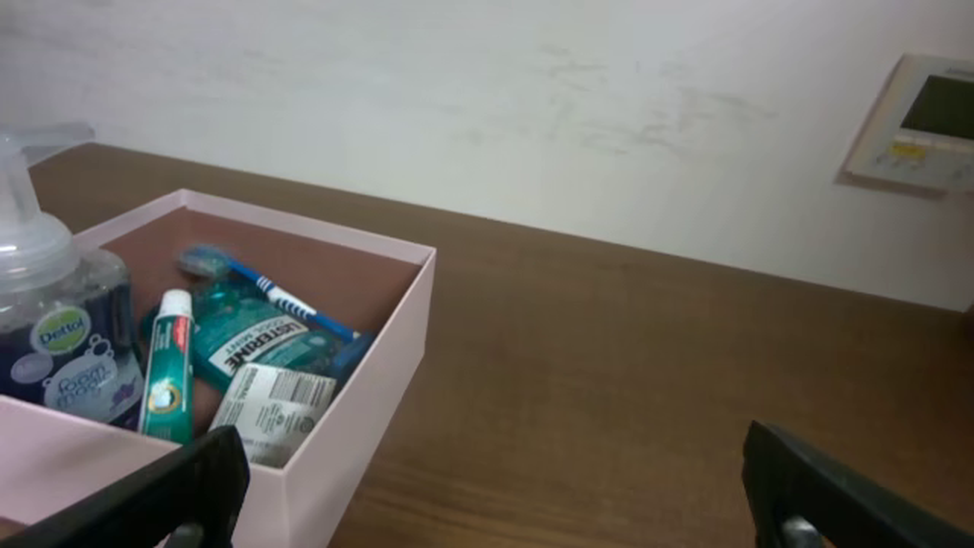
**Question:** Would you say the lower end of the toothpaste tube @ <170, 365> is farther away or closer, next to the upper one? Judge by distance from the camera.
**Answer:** Closer

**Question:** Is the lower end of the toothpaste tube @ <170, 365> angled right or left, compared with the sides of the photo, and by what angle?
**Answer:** Left by 6°

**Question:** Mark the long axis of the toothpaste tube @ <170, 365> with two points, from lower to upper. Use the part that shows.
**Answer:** <162, 445> and <177, 289>

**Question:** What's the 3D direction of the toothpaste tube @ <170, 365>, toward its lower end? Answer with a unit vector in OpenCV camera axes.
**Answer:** (0.28, 0.77, -0.57)

